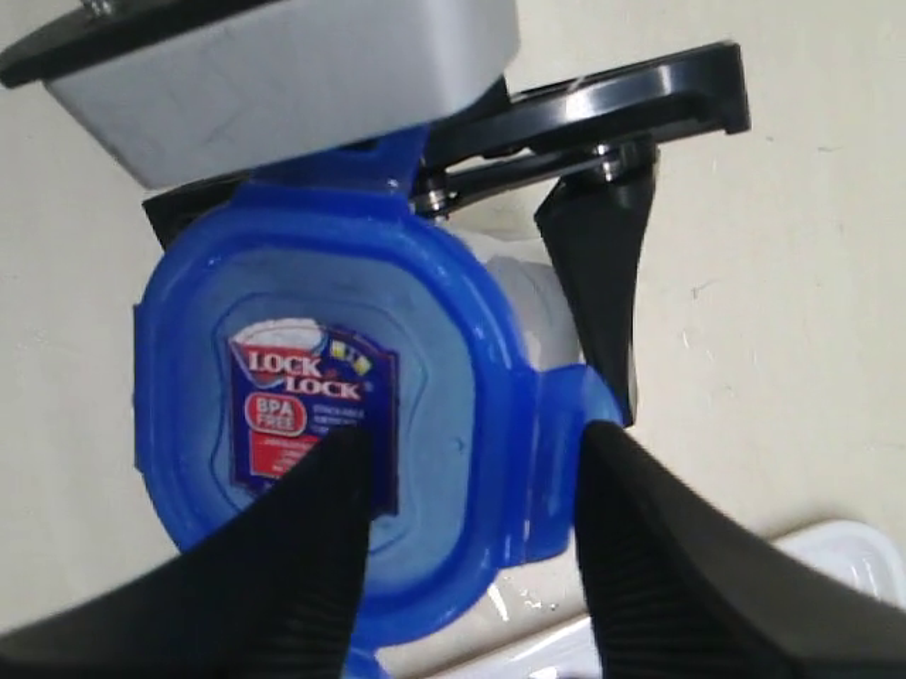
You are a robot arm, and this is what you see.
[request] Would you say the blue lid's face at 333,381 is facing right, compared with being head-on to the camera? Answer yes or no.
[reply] No.
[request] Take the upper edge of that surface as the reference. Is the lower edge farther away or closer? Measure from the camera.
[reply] Farther away.
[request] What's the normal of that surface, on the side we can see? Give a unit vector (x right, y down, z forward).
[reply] x=-0.23, y=0.24, z=-0.94
